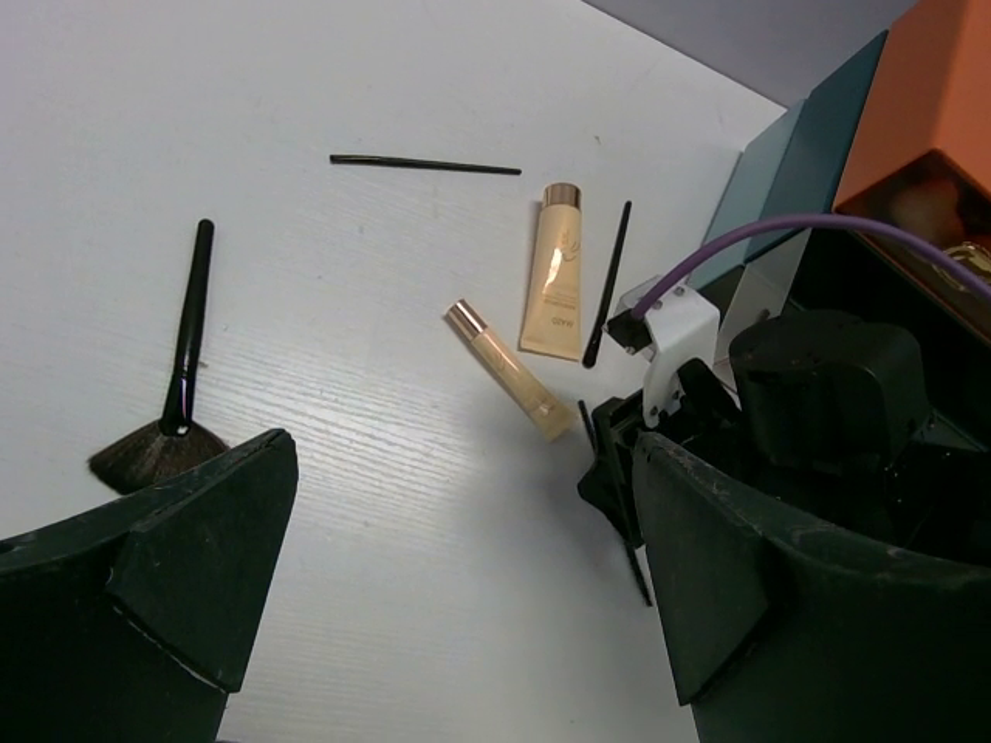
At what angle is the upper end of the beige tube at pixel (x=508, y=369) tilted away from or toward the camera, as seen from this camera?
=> 2 deg toward
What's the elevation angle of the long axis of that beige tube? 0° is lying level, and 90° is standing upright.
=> 0 deg
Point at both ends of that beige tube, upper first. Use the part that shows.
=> (x=452, y=306) and (x=564, y=432)
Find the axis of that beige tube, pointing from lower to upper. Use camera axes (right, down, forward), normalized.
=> x=-0.66, y=-0.75, z=-0.02
